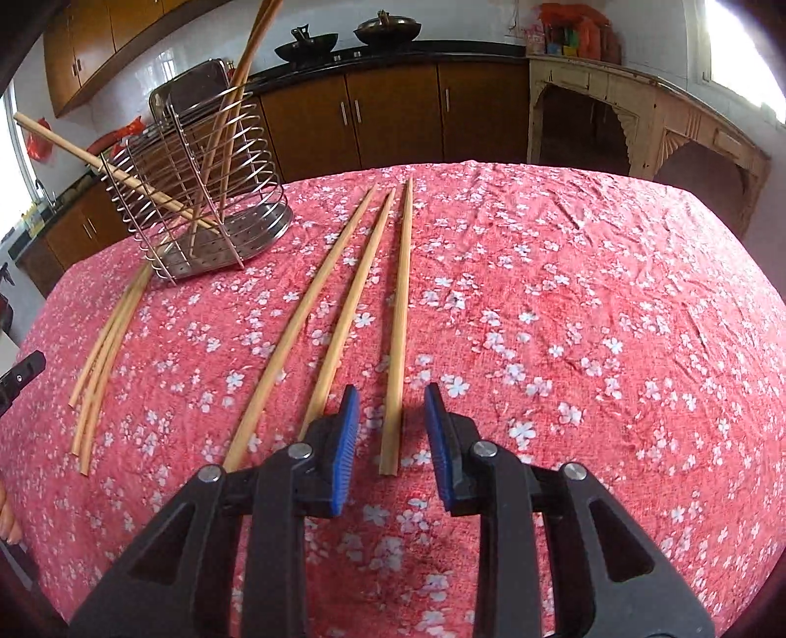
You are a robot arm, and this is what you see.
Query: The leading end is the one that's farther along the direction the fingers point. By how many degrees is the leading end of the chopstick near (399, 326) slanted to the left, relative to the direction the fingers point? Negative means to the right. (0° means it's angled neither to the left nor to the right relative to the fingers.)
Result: -5
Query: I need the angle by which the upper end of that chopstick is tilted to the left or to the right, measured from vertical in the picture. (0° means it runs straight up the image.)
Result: 4 degrees right
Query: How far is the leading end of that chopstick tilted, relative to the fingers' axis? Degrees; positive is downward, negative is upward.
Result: -35
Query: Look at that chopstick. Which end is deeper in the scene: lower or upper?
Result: upper
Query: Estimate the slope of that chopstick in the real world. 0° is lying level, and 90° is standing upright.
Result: 0 degrees
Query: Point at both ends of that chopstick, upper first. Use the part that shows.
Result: (409, 176) and (388, 475)
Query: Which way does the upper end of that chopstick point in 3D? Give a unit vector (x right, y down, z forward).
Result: [0.07, -0.76, 0.65]
